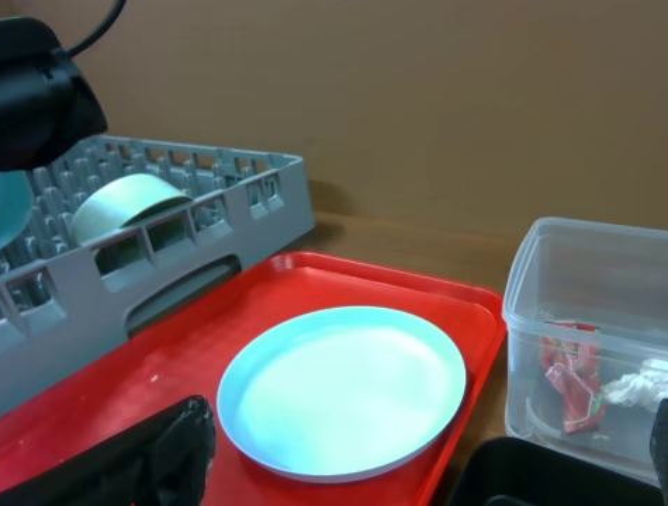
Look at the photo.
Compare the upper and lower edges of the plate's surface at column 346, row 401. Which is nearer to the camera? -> the lower edge
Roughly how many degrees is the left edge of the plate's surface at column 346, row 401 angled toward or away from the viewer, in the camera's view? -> away from the viewer by 7°
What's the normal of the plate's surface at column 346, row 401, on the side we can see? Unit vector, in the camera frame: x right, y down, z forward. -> x=-0.08, y=-0.90, z=-0.44
